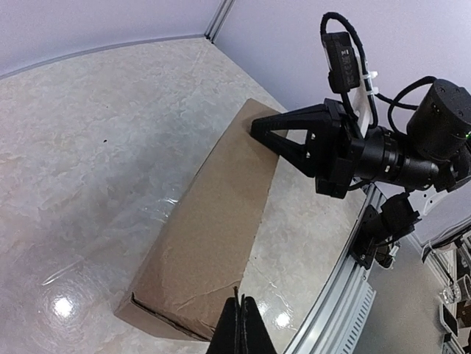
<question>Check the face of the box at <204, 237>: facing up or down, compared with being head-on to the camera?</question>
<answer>Up.</answer>
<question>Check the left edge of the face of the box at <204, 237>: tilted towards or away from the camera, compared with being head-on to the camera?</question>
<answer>Towards the camera.</answer>
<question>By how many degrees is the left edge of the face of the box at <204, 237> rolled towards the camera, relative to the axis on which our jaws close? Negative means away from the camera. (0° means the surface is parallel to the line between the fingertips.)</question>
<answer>19</answer>
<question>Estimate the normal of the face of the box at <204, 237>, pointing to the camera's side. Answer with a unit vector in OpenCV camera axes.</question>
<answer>x=0.31, y=-0.64, z=-0.70</answer>
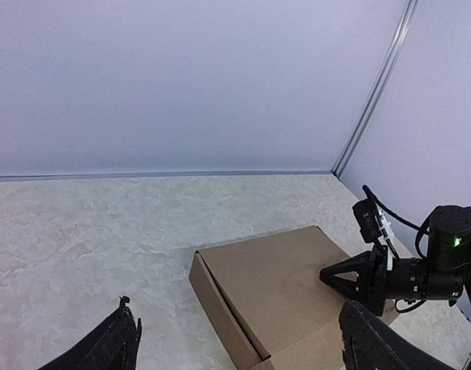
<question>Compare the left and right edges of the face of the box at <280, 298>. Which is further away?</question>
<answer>The right edge.</answer>
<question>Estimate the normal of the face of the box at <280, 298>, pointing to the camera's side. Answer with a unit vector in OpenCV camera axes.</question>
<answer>x=0.24, y=-0.84, z=-0.48</answer>
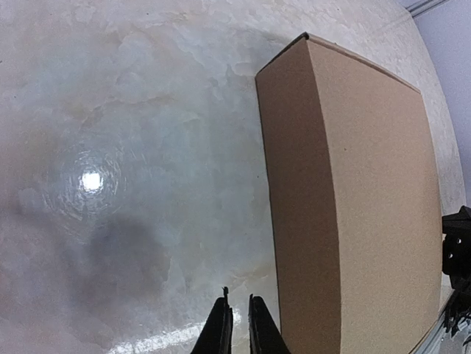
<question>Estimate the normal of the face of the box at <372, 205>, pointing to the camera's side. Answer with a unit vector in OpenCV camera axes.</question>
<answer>x=0.44, y=-0.14, z=-0.88</answer>
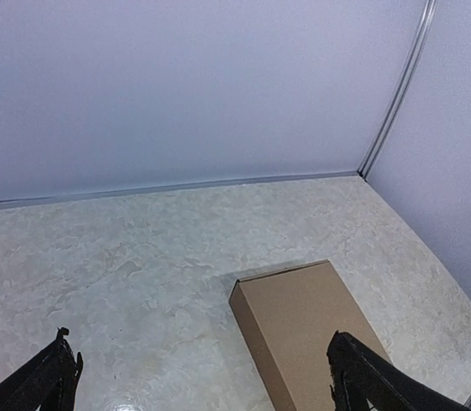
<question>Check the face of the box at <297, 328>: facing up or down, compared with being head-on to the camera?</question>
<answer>Up.</answer>
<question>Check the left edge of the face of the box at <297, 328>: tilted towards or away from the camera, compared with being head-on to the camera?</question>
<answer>Towards the camera.</answer>
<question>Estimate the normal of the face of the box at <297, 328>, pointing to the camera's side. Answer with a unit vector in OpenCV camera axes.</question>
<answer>x=0.23, y=-0.73, z=-0.64</answer>
